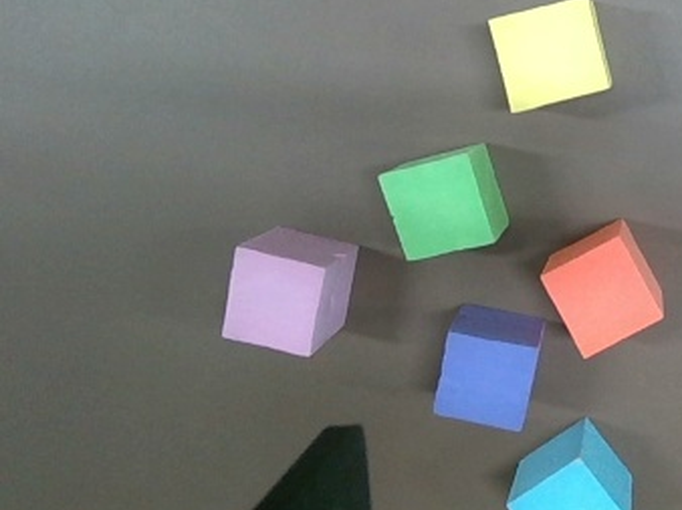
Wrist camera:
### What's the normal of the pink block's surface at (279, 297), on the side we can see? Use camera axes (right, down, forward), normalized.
x=-0.35, y=0.22, z=-0.91

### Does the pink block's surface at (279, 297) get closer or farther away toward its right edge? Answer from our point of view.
Closer.

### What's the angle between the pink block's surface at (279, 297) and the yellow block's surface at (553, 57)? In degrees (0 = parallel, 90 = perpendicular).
2°.

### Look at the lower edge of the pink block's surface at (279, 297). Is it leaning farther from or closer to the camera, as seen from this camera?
Farther.

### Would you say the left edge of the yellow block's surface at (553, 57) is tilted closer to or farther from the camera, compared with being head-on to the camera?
Farther.

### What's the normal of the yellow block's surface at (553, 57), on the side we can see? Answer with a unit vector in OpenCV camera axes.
x=-0.39, y=0.22, z=-0.90

